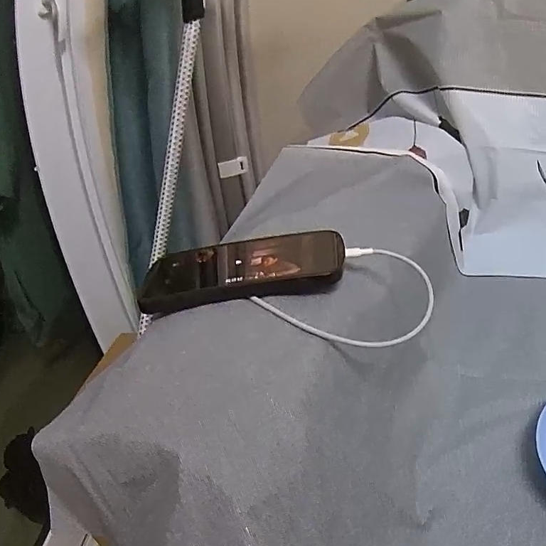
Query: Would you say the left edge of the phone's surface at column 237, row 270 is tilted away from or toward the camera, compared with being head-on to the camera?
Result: Away.
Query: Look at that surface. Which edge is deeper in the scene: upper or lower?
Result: Upper.
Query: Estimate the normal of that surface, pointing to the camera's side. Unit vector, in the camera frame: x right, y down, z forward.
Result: x=-0.14, y=-0.85, z=-0.50
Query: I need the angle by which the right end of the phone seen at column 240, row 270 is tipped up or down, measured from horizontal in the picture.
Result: 10° up.
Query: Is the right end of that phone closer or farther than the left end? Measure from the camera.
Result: Closer.
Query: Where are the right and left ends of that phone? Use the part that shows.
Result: column 346, row 256 and column 136, row 291
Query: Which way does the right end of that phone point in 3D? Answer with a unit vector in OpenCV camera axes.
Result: x=0.99, y=-0.11, z=-0.09
